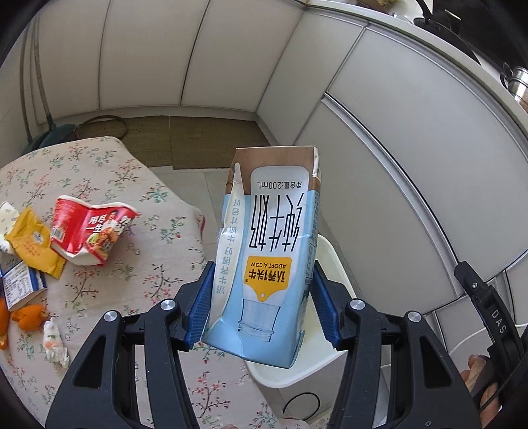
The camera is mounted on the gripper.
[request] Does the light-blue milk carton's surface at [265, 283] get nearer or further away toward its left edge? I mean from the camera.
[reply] further away
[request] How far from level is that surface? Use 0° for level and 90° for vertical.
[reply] 46 degrees
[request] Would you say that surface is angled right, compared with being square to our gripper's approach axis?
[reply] no
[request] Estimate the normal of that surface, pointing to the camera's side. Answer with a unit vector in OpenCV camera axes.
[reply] (-0.39, -0.34, -0.86)
